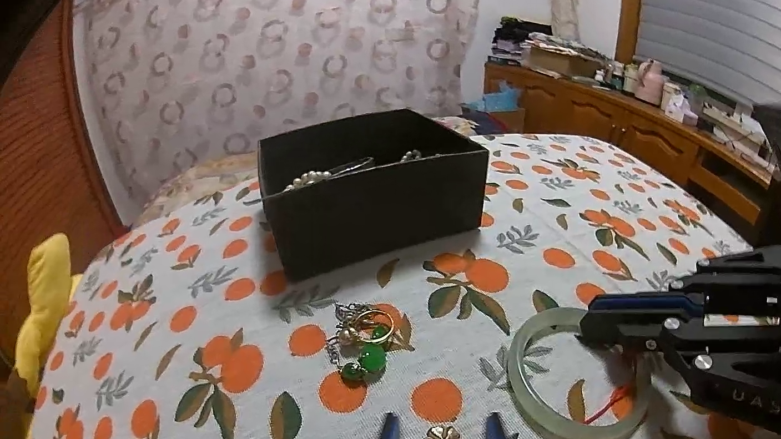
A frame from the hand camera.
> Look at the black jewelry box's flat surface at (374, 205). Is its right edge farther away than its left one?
yep
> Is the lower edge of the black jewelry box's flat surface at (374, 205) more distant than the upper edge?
yep
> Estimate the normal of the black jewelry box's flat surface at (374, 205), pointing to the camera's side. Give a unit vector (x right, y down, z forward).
x=0.35, y=0.48, z=-0.80
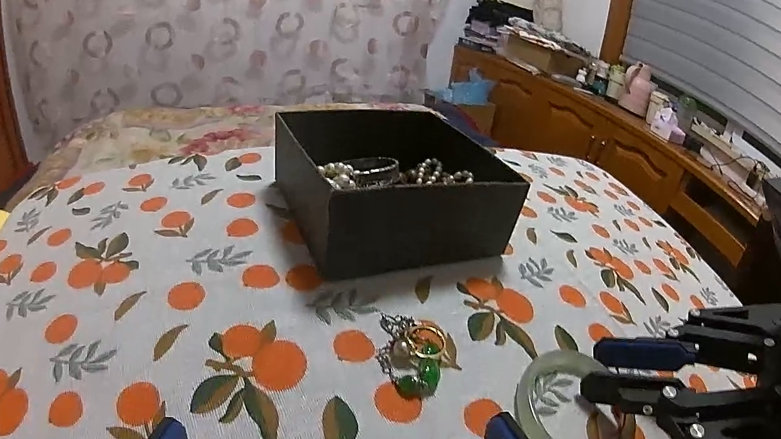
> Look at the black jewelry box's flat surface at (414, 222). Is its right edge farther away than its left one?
yep
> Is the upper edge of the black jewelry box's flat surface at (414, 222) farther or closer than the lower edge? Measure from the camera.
closer
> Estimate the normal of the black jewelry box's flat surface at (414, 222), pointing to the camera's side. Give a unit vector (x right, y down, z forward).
x=0.41, y=0.55, z=-0.73
